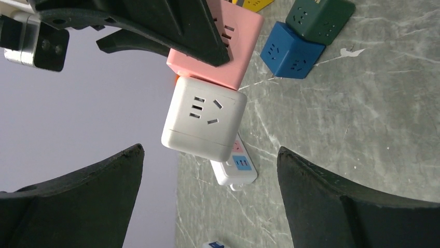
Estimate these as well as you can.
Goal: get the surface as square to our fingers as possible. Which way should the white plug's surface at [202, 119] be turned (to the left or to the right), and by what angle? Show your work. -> Normal (right, down, forward): x=0.06, y=0.10, z=-0.99
Fingers: x=0.01, y=-0.77, z=0.63
Result: turn it 5° left
